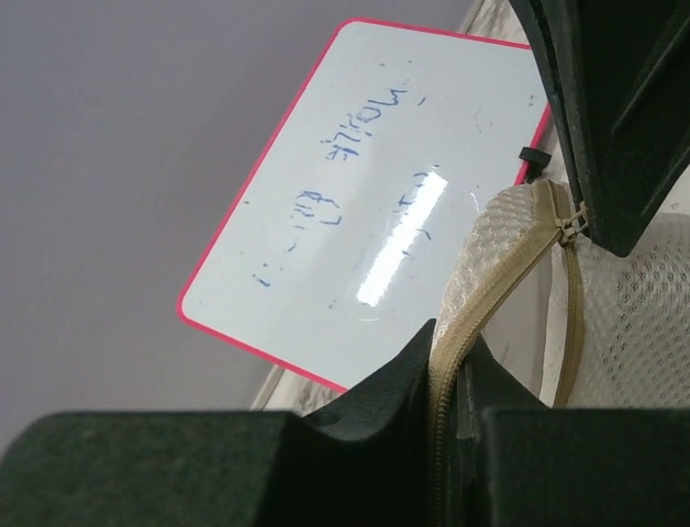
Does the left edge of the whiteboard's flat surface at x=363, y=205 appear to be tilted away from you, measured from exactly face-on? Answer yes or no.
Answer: Yes
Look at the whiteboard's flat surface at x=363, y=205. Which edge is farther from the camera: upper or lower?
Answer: Upper
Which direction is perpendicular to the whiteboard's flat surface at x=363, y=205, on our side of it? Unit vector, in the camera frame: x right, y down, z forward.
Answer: x=-0.40, y=-0.36, z=-0.84
